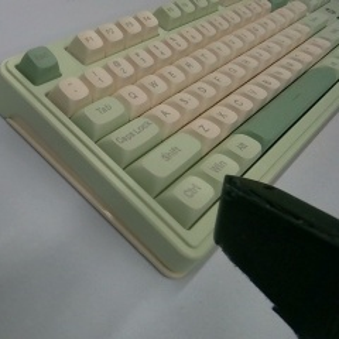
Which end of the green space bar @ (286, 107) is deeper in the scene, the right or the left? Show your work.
Ends: right (332, 68); left (248, 141)
Axis, left to right (right, down, forward): [0.53, -0.44, 0.72]
Result: right
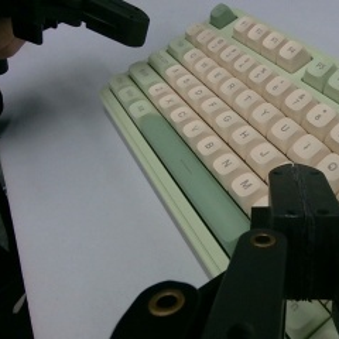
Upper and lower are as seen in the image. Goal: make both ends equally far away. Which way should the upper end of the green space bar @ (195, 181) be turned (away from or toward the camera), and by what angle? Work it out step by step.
Ends: upper (146, 115); lower (242, 243)
Axis, lower to upper (right, down, forward): [-0.39, -0.59, 0.71]
Result: turn it 44 deg toward the camera
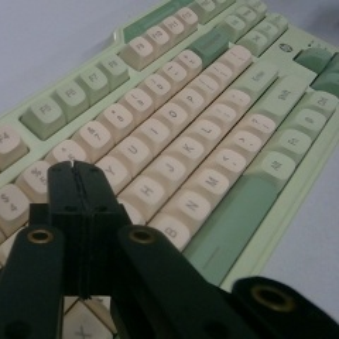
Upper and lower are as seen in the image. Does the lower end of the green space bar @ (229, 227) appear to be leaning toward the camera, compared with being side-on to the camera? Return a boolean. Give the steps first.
Ends: lower (198, 274); upper (263, 178)
Axis, upper to lower (right, down, forward): [-0.48, 0.55, -0.68]
Result: true
